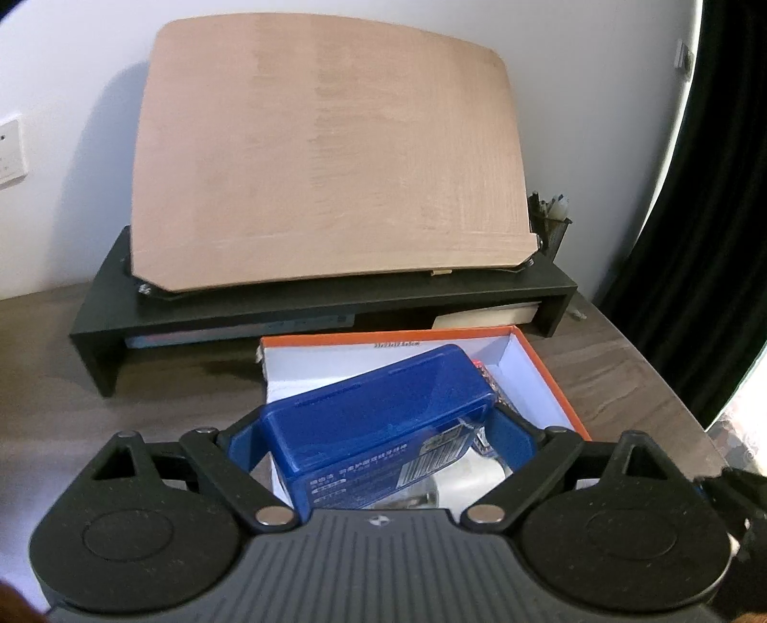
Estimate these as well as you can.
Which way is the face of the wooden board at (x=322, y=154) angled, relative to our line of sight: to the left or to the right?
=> Right
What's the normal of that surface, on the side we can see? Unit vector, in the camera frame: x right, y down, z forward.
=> x=0.35, y=0.06, z=-0.94
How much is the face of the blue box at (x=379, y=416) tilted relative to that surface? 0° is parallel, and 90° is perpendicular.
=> 54 deg
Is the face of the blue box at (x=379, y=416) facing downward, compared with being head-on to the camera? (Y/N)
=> N
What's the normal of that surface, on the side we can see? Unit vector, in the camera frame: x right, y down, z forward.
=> x=0.11, y=-0.76, z=-0.64
